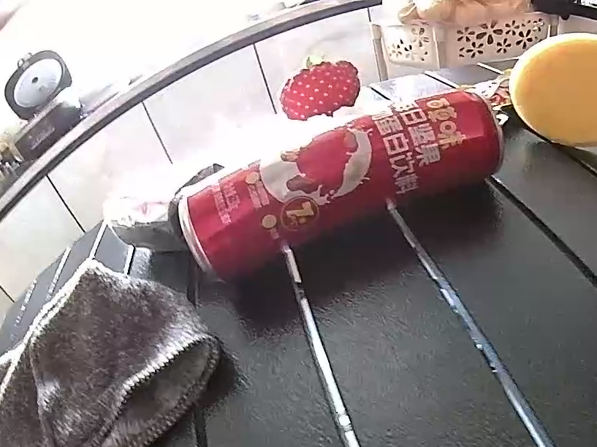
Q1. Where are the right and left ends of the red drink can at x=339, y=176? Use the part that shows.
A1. x=499, y=126 and x=192, y=253

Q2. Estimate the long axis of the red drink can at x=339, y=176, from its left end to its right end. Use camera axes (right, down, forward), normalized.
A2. [0.91, -0.42, -0.02]

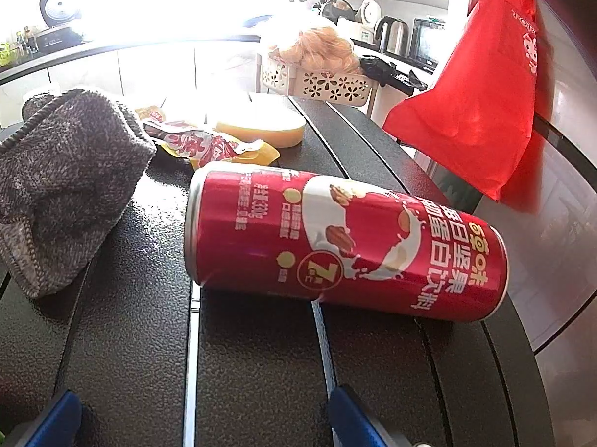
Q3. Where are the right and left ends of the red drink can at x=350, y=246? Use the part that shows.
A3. x=505, y=296 and x=186, y=215

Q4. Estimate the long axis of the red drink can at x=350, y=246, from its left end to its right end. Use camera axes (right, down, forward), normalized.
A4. [0.97, 0.19, 0.16]

